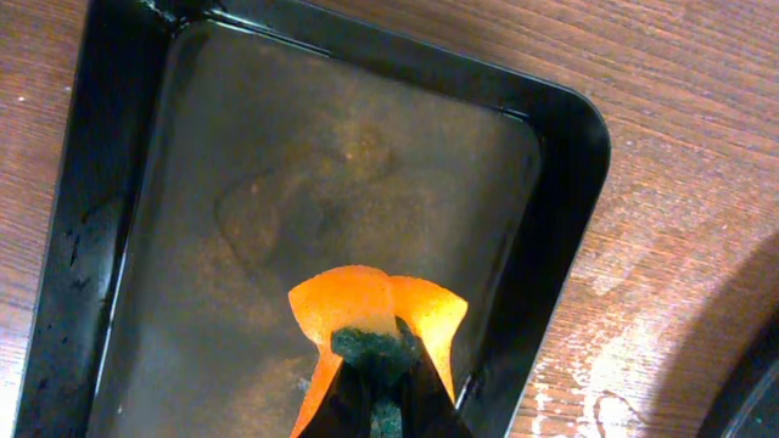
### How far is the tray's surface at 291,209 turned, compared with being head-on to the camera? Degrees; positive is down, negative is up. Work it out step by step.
Normal (right, down, forward): (0.04, 0.15, -0.99)
Result: 8

